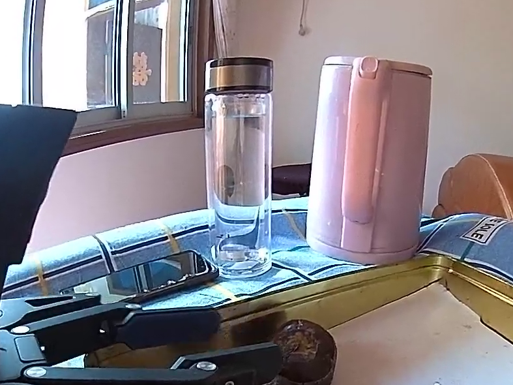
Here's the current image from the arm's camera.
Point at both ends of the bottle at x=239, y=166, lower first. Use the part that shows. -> x=242, y=277 and x=241, y=57
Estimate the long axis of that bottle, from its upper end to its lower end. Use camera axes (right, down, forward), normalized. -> x=0.01, y=0.99, z=0.14
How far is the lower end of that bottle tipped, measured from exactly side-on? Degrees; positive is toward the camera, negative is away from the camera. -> -4
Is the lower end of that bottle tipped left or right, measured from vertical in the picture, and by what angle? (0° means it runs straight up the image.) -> 0°
